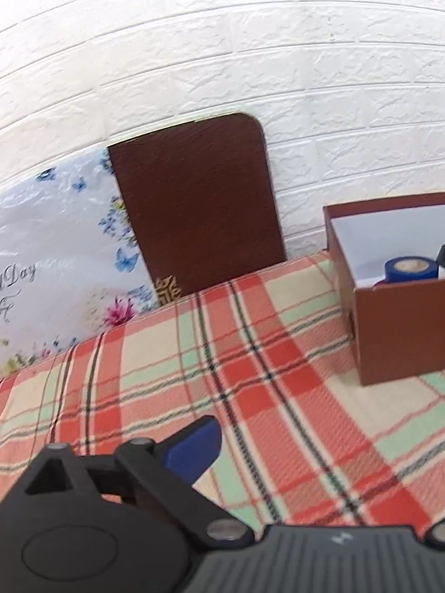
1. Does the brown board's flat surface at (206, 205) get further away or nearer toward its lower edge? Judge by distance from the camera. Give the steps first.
Normal (right, down, forward): (0.19, 0.36, -0.91)
Result: further away
